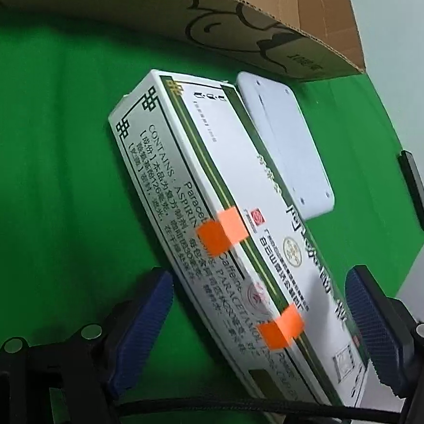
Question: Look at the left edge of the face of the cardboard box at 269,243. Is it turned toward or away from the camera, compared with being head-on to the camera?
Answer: toward

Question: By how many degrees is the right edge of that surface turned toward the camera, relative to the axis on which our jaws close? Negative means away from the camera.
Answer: -47

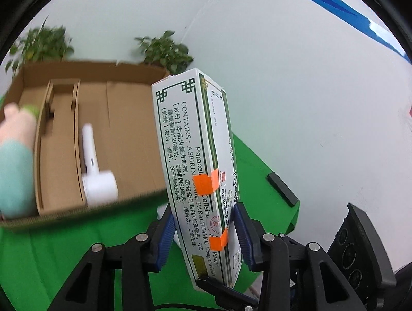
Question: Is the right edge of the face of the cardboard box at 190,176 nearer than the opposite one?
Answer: yes

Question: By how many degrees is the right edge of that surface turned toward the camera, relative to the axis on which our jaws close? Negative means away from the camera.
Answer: 23

